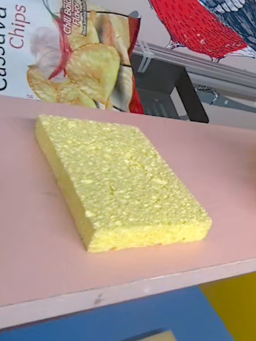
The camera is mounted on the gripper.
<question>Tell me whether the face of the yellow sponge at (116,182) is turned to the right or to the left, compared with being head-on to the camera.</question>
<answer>to the right</answer>
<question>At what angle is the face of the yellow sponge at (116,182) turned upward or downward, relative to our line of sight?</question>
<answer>59 degrees upward</answer>
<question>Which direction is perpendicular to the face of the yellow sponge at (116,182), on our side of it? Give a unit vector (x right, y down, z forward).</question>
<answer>(0.26, -0.85, -0.46)</answer>
